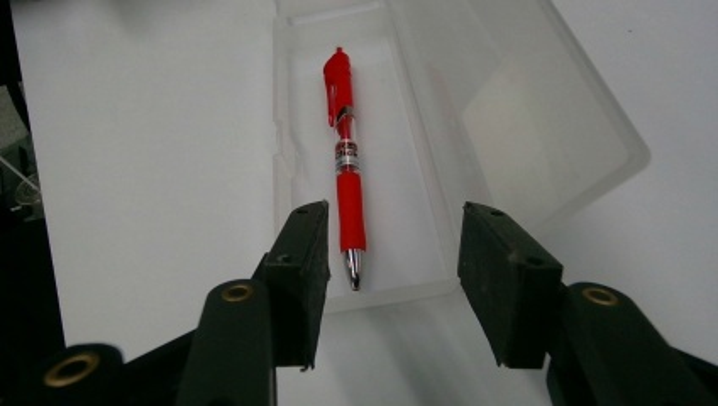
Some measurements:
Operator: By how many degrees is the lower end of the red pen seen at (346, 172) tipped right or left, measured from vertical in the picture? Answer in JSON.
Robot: {"direction": "right", "degrees": 5}
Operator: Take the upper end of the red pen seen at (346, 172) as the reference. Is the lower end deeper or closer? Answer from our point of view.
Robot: closer
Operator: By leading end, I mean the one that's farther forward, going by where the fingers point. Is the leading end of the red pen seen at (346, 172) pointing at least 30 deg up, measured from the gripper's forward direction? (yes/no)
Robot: yes
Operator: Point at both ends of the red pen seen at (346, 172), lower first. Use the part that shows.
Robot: (358, 289) and (335, 48)
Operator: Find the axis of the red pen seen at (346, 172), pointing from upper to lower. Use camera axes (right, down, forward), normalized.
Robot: (0.10, 0.87, -0.49)
